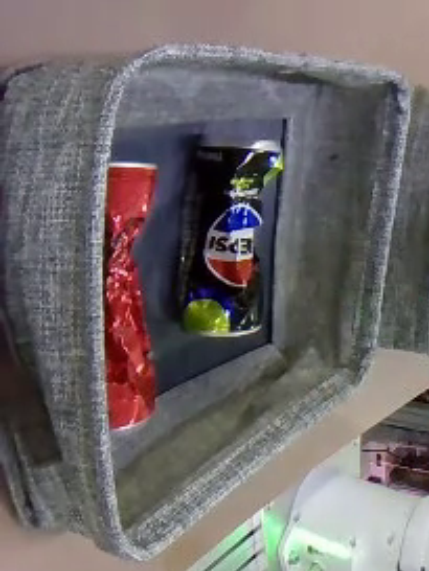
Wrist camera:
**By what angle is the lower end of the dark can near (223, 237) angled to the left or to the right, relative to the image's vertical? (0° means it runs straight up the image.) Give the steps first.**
Ends: lower (219, 335); upper (233, 139)
Result: Left by 4°

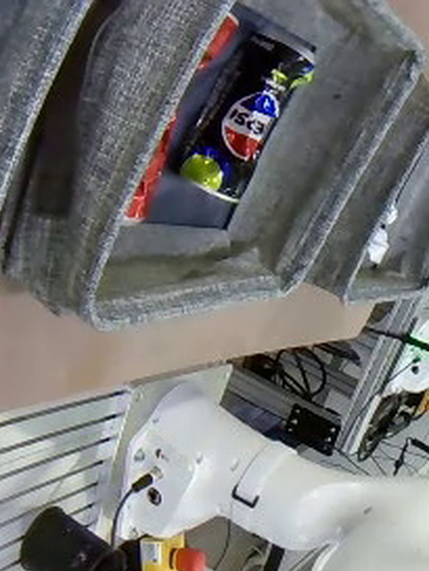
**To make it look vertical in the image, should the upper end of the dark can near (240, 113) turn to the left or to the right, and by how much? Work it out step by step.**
Ends: upper (284, 42); lower (200, 187)
Result: Turn it left by 30°

